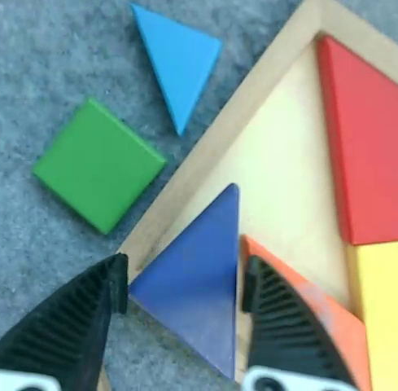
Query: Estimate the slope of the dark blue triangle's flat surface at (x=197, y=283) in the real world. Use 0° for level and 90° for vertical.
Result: 10 degrees
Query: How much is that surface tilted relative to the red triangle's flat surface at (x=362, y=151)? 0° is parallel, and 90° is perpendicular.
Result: 10 degrees
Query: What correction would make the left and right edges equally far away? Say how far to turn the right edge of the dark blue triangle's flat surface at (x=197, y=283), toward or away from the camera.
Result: turn it 1 degree toward the camera
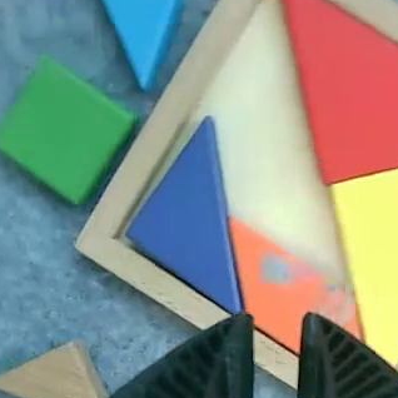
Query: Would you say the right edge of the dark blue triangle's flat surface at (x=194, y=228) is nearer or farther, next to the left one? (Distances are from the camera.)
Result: nearer
